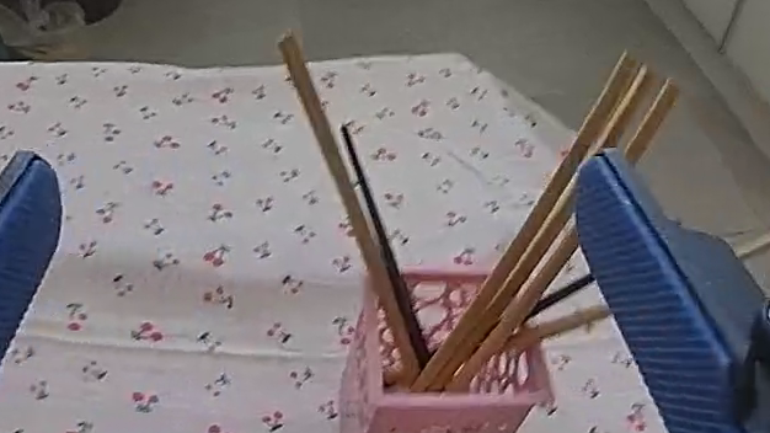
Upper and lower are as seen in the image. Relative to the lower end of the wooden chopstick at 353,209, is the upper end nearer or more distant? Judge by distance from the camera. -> nearer
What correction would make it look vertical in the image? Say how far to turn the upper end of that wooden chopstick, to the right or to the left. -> turn it to the right by 22 deg
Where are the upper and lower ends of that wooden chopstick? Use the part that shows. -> 285,35 and 422,381
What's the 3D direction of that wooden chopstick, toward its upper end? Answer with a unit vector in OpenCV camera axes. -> [-0.33, -0.87, -0.36]
